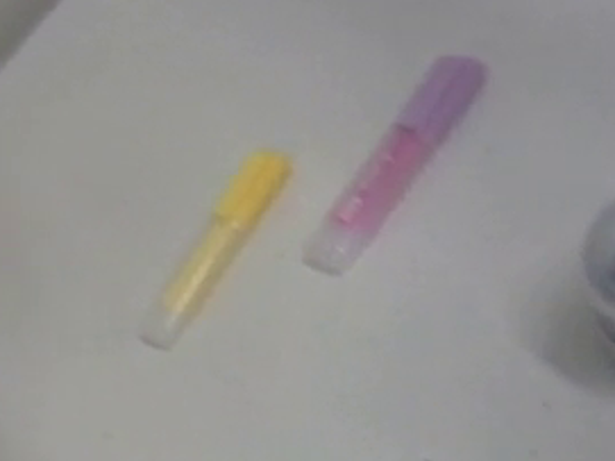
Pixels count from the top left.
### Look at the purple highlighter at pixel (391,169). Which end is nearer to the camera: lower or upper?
the lower end

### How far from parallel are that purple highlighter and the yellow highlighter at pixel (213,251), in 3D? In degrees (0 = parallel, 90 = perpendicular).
3°

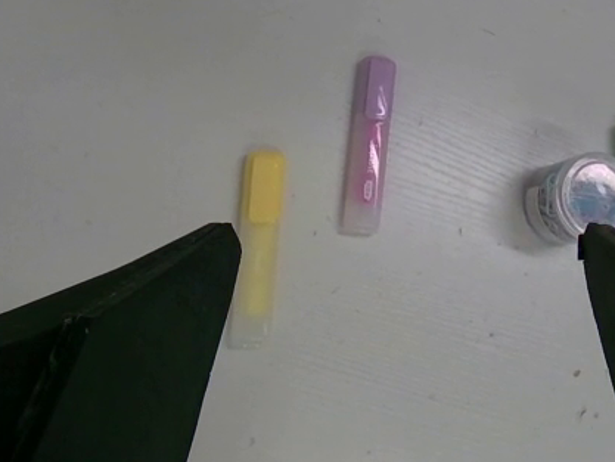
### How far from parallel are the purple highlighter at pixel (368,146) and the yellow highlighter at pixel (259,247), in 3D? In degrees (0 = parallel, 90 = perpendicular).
3°

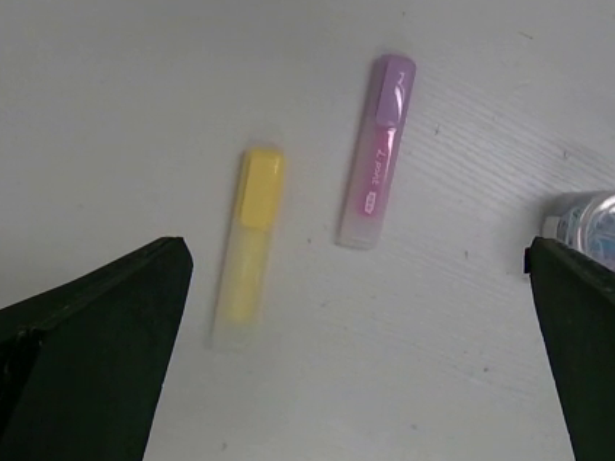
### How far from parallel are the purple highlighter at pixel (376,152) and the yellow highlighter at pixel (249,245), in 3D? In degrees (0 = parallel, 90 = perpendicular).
4°

